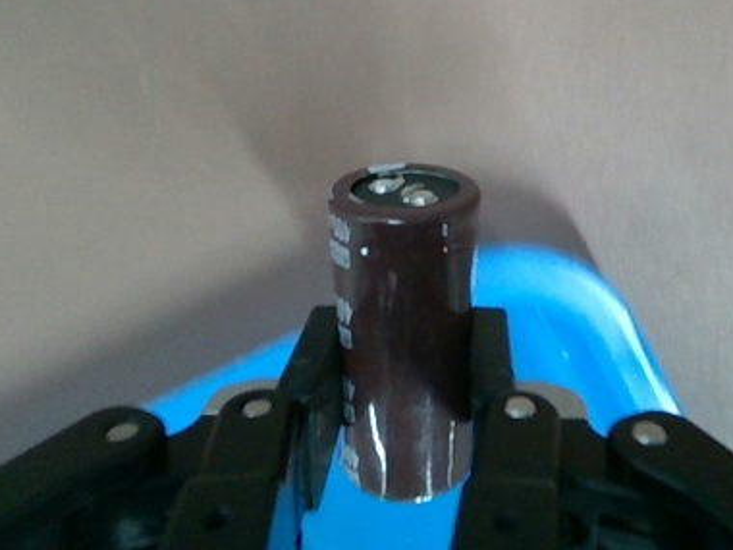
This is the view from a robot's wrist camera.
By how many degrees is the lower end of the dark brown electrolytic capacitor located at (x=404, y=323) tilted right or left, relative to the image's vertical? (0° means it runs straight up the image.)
0 degrees
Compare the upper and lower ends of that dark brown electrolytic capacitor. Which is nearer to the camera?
the upper end
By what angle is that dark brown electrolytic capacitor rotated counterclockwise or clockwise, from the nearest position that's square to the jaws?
2 degrees clockwise
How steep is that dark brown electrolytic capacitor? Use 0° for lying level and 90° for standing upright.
3 degrees
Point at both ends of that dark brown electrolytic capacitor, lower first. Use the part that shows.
(x=403, y=501) and (x=405, y=164)
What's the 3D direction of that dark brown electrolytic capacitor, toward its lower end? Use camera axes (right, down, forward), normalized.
x=0.02, y=0.90, z=0.44
